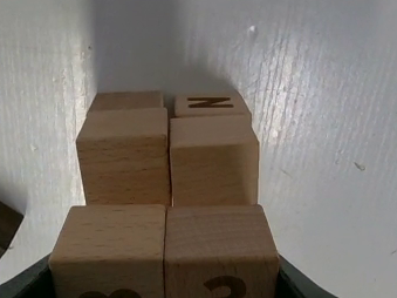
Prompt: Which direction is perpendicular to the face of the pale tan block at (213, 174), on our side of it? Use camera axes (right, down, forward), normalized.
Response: [0.06, 0.37, -0.93]

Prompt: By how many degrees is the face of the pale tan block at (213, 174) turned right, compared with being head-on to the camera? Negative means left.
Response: 6

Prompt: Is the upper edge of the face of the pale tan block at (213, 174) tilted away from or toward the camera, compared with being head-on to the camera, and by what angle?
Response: 25° toward

